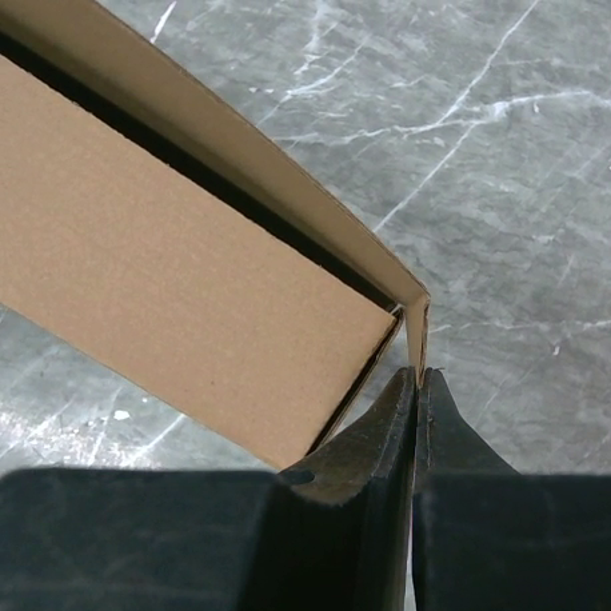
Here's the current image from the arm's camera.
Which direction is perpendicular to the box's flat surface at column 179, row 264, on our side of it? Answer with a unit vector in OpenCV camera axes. (-0.14, 0.01, -0.99)
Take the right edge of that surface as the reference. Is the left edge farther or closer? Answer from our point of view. Farther
